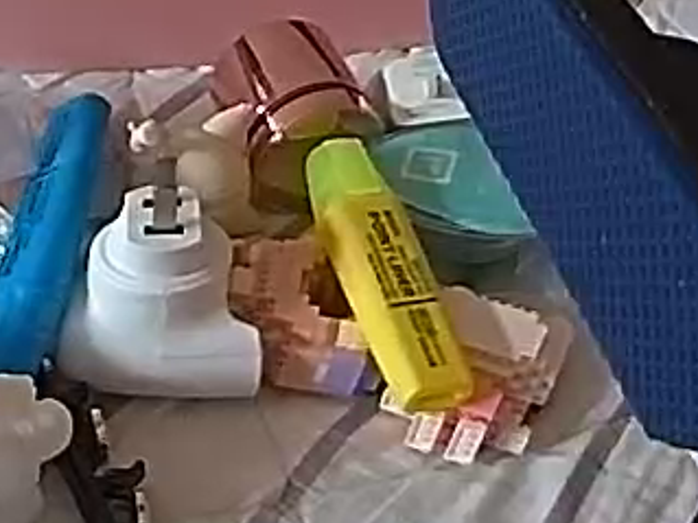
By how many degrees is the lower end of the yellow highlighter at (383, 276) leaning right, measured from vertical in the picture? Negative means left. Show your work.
Ends: lower (440, 413); upper (324, 138)
Result: 23
